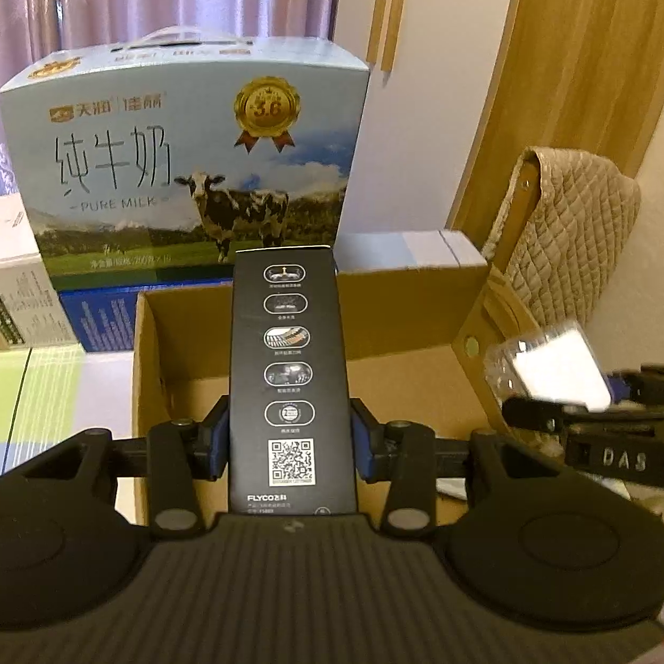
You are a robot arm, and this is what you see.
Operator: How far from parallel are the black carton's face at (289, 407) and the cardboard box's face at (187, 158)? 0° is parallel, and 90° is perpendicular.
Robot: 77°.
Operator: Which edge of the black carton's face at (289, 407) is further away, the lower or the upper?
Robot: Upper.
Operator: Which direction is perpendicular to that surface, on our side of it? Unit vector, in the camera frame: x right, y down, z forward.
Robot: x=0.10, y=-0.45, z=-0.89
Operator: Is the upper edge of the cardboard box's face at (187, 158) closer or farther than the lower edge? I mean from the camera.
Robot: Closer.
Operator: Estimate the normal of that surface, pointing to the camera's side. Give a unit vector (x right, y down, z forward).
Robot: x=0.24, y=0.75, z=-0.61
